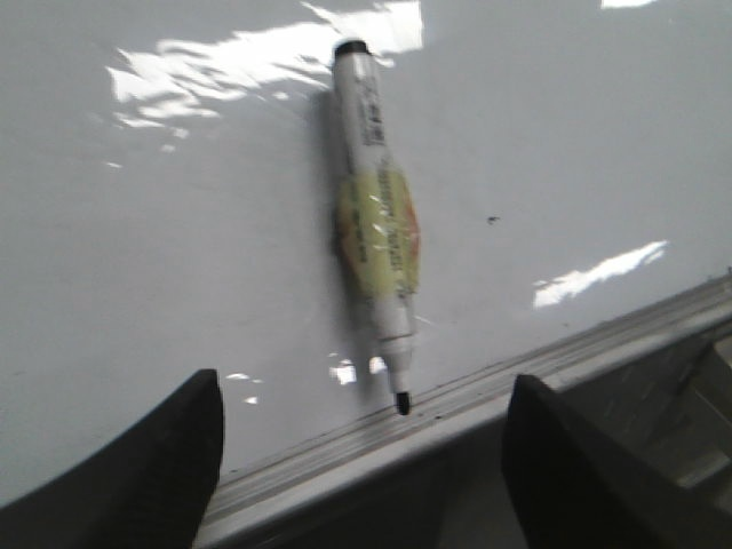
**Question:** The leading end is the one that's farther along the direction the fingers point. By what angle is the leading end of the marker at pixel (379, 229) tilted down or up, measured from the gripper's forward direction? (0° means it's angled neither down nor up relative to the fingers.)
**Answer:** 64 degrees up.

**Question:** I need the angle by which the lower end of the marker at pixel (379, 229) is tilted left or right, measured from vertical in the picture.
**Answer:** 9 degrees right.

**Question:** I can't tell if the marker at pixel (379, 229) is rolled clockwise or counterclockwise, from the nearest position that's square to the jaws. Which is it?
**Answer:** Counterclockwise.

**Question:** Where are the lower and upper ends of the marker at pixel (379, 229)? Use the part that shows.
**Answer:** (408, 414) and (350, 40)

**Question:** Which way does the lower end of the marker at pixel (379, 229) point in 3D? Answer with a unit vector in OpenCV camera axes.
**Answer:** x=0.15, y=0.99, z=-0.05

